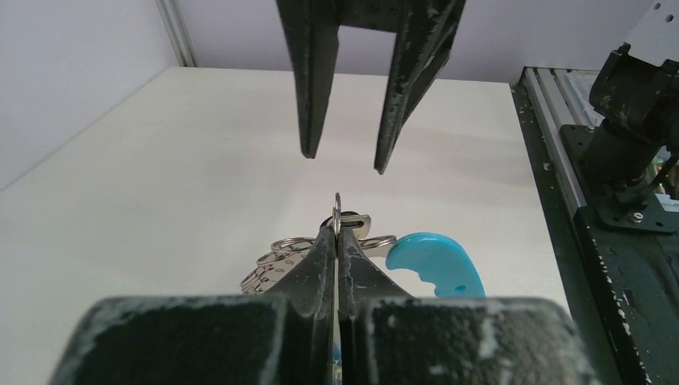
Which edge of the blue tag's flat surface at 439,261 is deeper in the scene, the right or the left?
right
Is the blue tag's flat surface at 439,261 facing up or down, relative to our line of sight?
down
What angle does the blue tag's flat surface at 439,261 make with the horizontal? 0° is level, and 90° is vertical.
84 degrees
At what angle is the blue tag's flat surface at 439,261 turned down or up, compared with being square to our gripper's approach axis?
14 degrees up
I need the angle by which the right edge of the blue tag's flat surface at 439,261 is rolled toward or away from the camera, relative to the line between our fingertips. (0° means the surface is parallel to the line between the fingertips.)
9 degrees away
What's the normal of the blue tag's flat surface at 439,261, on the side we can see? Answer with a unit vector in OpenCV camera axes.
[0.16, 0.58, -0.80]
